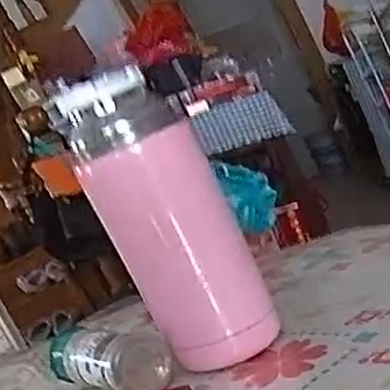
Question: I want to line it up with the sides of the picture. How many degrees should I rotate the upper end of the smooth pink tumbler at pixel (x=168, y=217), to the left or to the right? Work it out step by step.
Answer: Ends: upper (x=93, y=77); lower (x=237, y=362)
Result: Turn it to the right by 27 deg

